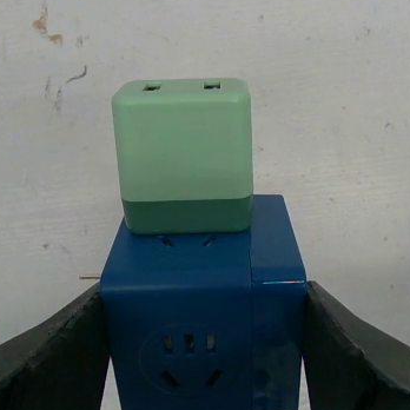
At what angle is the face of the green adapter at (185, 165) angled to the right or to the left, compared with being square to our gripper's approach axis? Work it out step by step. Normal (right, down, forward): (0.01, 0.38, -0.92)
Fingers: (0.04, -0.73, 0.68)
Result: to the right by 3 deg
